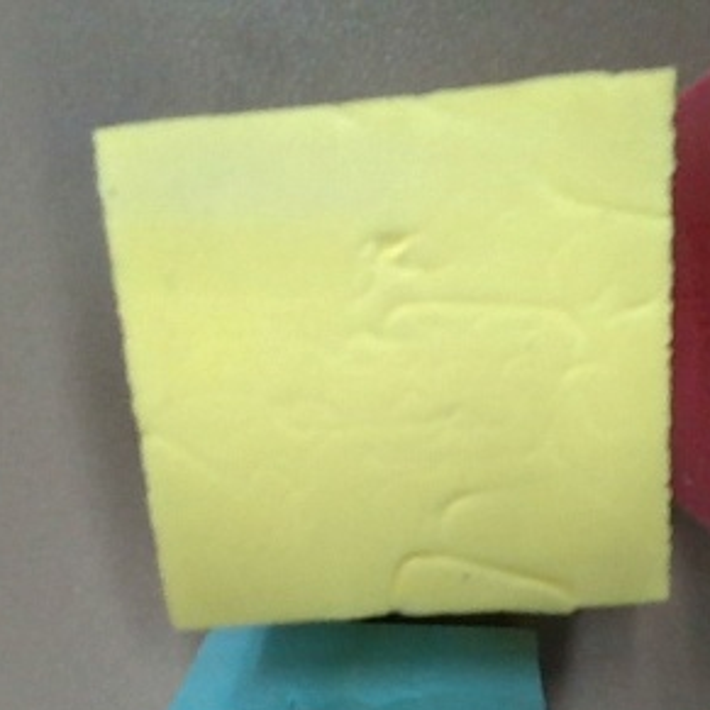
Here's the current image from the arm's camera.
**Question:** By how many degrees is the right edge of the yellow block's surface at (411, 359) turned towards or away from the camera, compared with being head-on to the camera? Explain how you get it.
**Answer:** Normal (right, down, forward): [-0.08, 0.07, -0.99]
Result: 1° towards.

